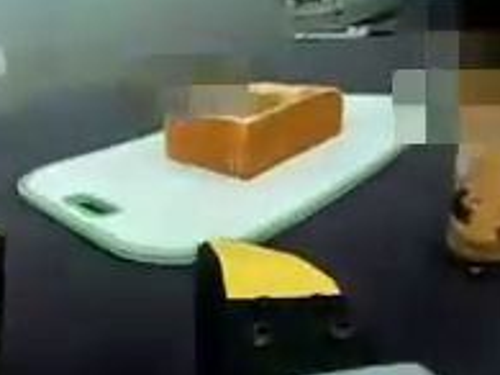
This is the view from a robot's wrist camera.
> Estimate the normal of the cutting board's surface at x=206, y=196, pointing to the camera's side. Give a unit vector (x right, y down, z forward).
x=-0.09, y=-0.93, z=-0.36
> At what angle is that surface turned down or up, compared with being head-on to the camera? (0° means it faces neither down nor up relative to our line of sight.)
68° up
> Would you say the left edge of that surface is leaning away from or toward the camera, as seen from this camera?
away from the camera
